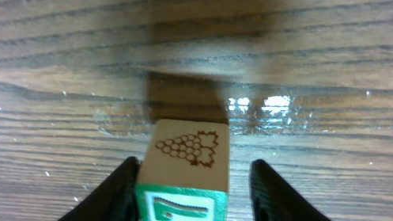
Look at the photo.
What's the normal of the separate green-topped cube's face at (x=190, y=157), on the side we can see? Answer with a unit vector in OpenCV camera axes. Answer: x=0.00, y=-0.75, z=-0.66
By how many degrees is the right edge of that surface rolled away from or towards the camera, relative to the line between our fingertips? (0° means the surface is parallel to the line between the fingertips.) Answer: 0 deg
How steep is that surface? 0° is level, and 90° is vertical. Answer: 87 deg
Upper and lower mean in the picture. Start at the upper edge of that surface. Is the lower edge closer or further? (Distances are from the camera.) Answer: Closer
